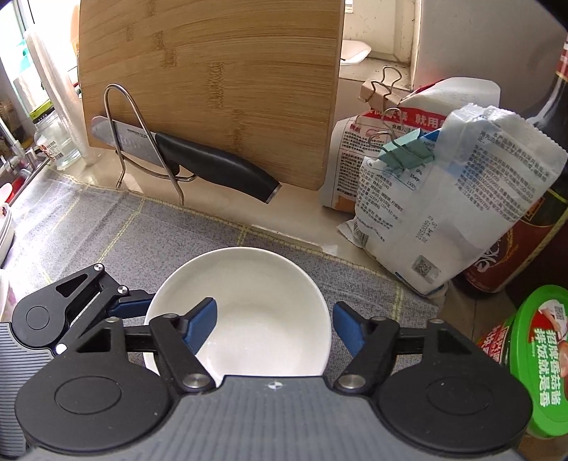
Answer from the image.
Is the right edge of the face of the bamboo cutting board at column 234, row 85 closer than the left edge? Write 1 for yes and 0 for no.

1

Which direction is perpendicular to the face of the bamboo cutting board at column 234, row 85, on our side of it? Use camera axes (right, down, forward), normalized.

[-0.41, 0.49, -0.77]

